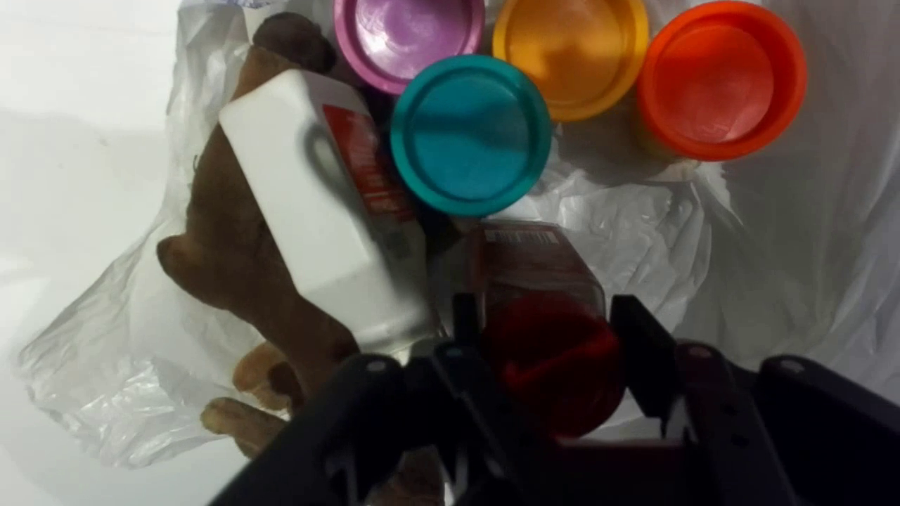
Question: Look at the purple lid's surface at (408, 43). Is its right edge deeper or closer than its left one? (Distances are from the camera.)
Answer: closer

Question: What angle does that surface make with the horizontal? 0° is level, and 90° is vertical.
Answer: 4 degrees

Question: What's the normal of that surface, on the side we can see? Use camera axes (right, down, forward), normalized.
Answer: x=-0.12, y=0.24, z=-0.96

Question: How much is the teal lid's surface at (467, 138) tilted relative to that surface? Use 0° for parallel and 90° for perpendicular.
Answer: 12 degrees

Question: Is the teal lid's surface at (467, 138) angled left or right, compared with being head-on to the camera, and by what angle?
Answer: 2 degrees left

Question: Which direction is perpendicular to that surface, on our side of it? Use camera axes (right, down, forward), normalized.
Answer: x=-0.07, y=0.05, z=-1.00

